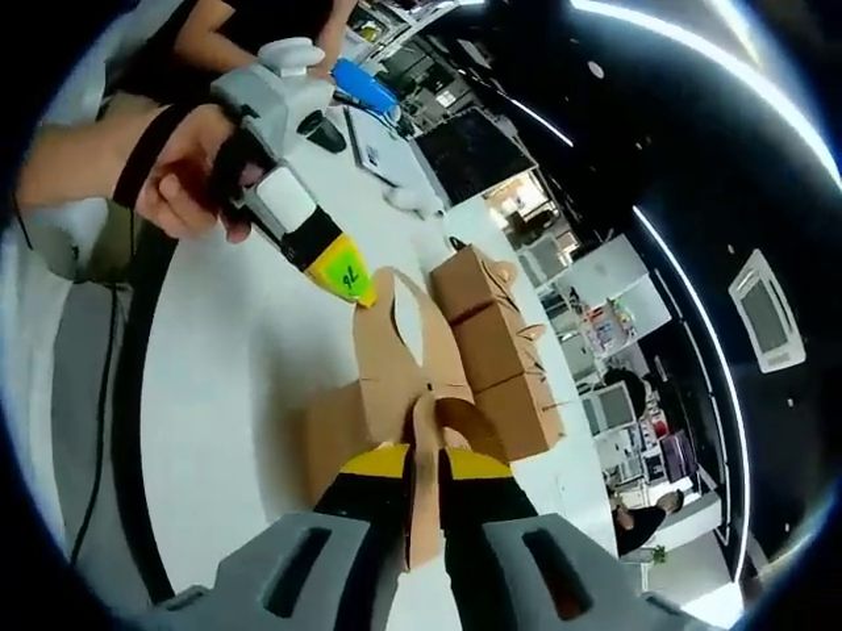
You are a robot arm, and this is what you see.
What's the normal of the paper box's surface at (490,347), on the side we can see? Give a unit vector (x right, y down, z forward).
(-0.66, -0.22, -0.72)
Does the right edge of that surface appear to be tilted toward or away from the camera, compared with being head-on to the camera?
Toward
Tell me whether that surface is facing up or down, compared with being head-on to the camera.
Up
